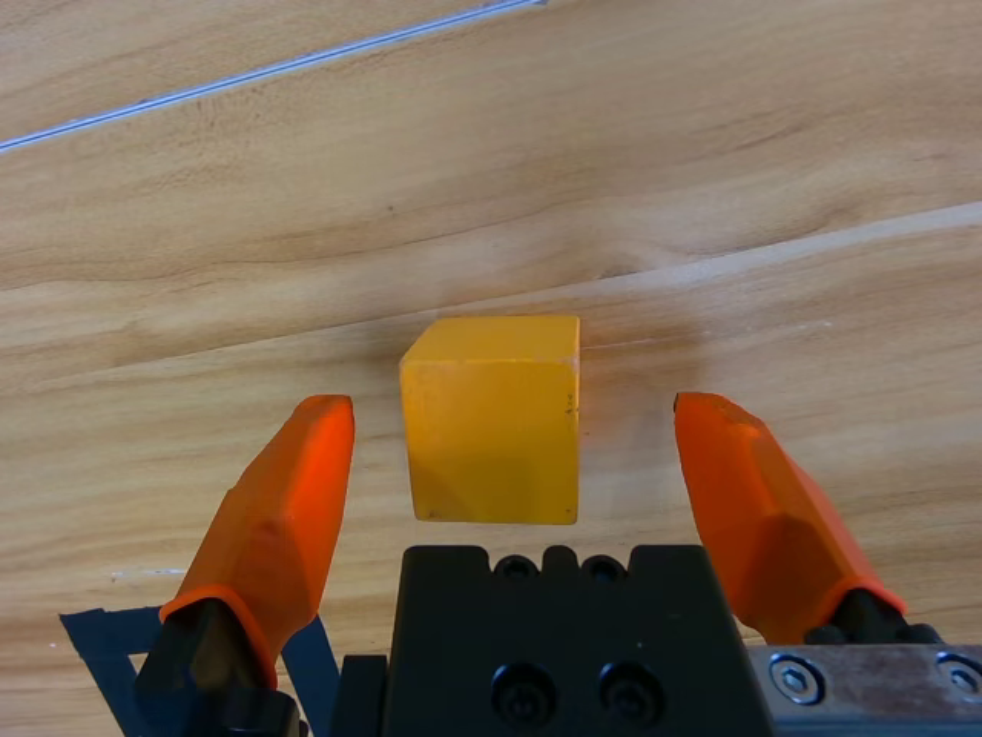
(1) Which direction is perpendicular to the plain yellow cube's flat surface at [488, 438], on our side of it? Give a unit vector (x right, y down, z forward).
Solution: [-0.13, 0.34, -0.93]
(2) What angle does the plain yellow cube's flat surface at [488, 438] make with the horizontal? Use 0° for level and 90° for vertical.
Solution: 1°
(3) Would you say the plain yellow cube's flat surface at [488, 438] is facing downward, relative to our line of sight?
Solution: yes
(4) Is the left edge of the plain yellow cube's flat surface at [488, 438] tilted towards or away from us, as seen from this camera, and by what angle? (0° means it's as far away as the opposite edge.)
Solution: away by 9°
